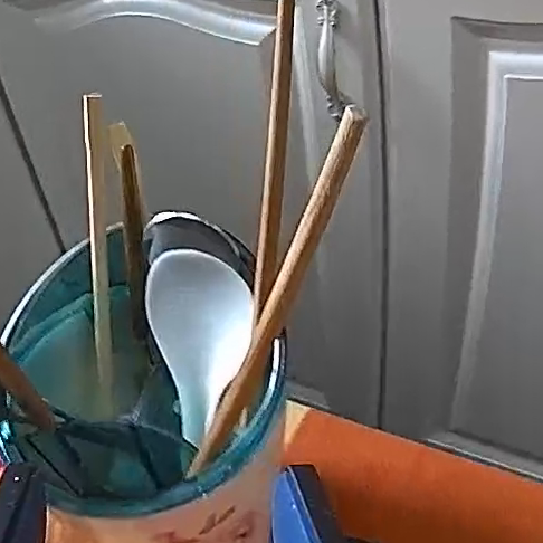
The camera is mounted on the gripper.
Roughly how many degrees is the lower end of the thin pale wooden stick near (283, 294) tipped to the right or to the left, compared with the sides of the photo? left by 24 degrees
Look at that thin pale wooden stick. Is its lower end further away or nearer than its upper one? further away
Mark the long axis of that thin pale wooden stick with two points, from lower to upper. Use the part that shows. (199, 478) and (360, 109)
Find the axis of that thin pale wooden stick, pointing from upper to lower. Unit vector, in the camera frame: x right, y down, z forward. (-0.29, 0.71, 0.65)
